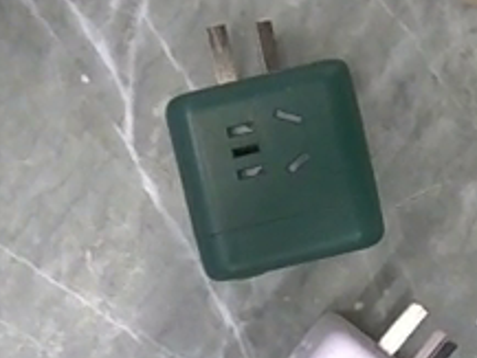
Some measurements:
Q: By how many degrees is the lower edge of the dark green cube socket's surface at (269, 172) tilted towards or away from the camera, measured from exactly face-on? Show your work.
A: Normal (right, down, forward): x=-0.03, y=-0.02, z=-1.00
Result: Towards by 2 degrees
